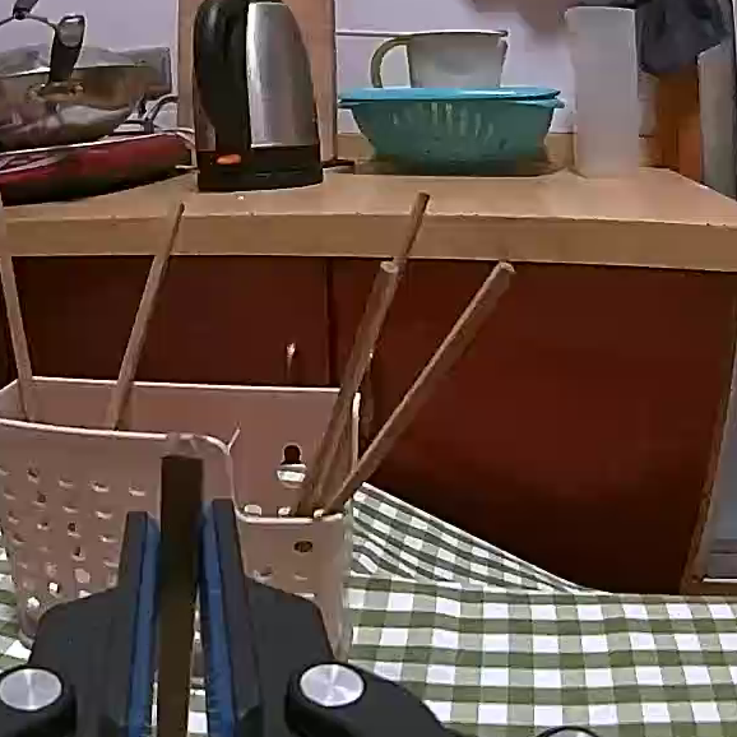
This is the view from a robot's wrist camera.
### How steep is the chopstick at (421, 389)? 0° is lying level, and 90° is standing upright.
58°

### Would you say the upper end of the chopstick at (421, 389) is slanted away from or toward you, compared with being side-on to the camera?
toward

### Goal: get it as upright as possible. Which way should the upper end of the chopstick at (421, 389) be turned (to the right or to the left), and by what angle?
turn it left by 31°

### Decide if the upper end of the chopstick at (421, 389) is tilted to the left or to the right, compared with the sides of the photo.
right

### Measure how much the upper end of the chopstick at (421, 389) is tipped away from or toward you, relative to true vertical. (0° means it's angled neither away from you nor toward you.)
toward by 11°

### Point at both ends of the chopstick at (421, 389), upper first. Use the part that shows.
(508, 263) and (330, 512)

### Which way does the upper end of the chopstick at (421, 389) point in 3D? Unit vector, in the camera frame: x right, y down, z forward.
x=0.49, y=-0.74, z=-0.46

